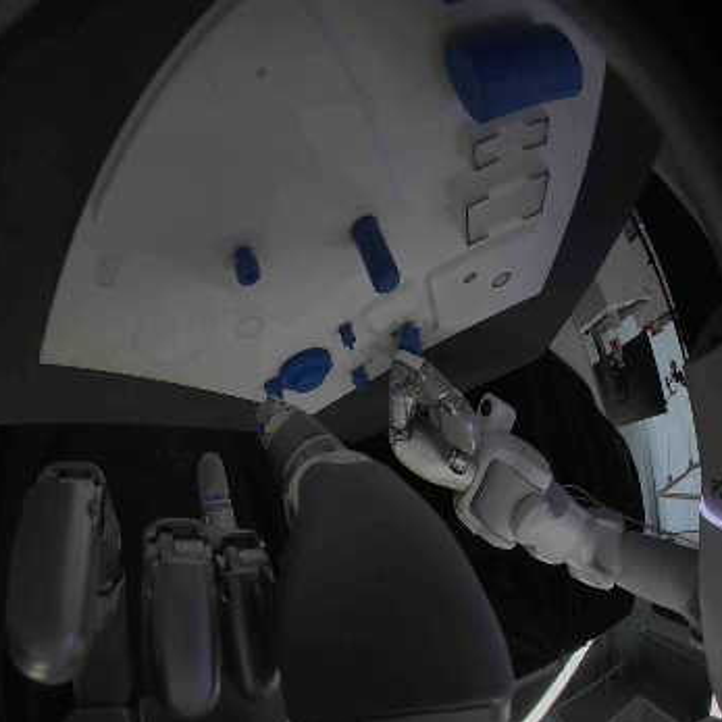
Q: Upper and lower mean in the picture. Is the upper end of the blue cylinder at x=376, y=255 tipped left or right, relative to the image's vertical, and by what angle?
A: 24 deg left.
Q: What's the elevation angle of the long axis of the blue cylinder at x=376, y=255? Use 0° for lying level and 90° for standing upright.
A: 87 deg.
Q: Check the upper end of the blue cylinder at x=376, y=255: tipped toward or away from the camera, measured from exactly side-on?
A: Away from the camera.
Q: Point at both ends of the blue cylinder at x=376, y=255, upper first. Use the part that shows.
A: x=359, y=220 and x=391, y=290
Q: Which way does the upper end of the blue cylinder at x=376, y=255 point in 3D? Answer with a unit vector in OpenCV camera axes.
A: [-0.35, -0.89, 0.30]
